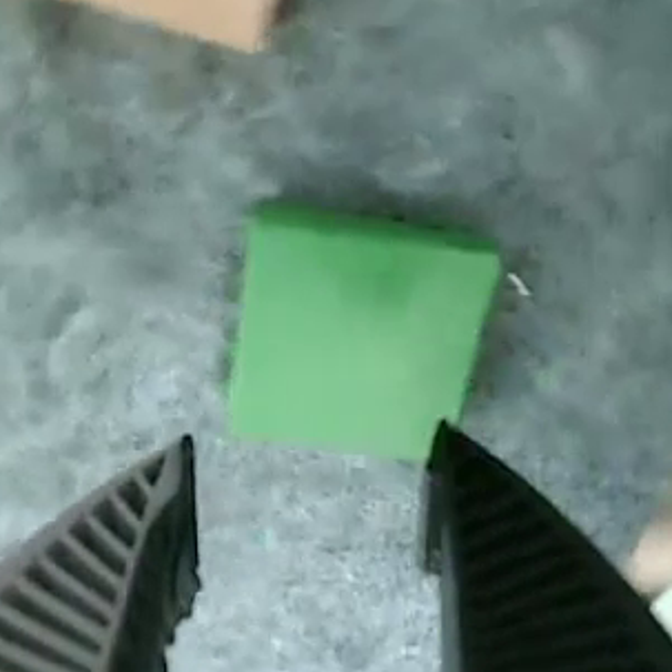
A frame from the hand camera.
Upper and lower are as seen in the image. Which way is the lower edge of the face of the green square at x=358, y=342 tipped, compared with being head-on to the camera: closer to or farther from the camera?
farther
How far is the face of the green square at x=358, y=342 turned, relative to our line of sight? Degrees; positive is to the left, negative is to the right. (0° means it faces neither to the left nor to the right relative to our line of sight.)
-3
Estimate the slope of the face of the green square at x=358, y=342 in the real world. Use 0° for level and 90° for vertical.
3°
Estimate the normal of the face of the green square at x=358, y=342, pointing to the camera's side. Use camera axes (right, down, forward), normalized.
[0.03, 0.46, -0.89]
